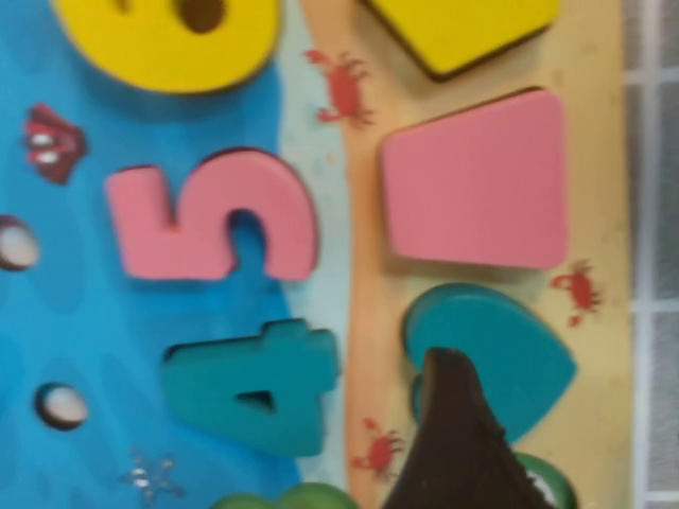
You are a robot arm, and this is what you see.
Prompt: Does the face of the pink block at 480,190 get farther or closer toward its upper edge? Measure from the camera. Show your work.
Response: Normal (right, down, forward): (-0.09, 0.25, -0.96)
Result: Closer.

